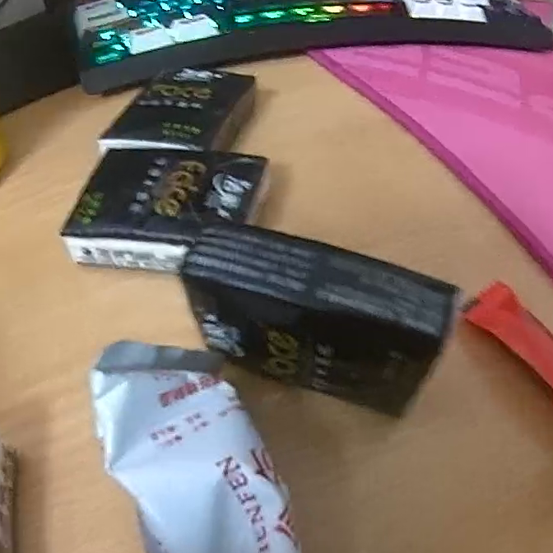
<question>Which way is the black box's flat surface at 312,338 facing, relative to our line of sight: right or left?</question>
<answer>Left</answer>
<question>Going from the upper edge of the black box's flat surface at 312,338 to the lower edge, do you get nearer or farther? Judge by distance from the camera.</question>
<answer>Farther</answer>
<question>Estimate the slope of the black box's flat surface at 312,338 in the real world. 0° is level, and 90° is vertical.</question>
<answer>90°</answer>
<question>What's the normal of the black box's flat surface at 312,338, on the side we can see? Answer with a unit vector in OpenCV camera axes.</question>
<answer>[-0.30, 0.75, -0.59]</answer>
